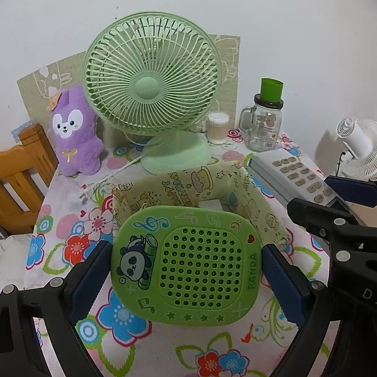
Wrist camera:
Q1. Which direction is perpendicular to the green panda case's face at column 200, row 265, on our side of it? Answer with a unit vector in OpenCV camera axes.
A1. x=0.05, y=-0.36, z=-0.93

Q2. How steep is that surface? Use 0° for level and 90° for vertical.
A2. 23°.

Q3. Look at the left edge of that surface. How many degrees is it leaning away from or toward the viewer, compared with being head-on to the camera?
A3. Toward by 6°.

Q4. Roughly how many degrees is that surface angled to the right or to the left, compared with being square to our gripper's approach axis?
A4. Right by 1°.

